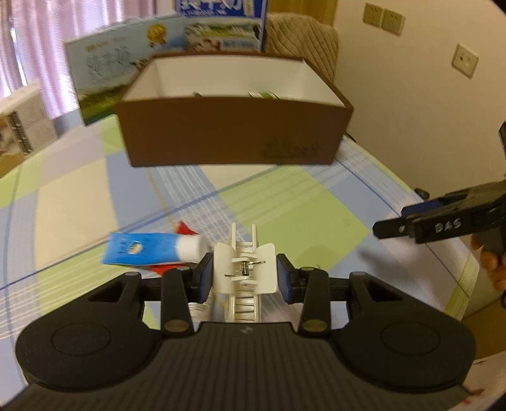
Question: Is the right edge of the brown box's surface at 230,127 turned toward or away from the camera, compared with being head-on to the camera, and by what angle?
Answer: 3° away

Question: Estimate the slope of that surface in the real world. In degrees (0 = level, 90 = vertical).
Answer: 90°

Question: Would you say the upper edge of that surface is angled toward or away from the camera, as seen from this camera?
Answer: toward

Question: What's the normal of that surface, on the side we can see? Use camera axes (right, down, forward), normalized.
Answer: x=0.11, y=0.79, z=-0.60

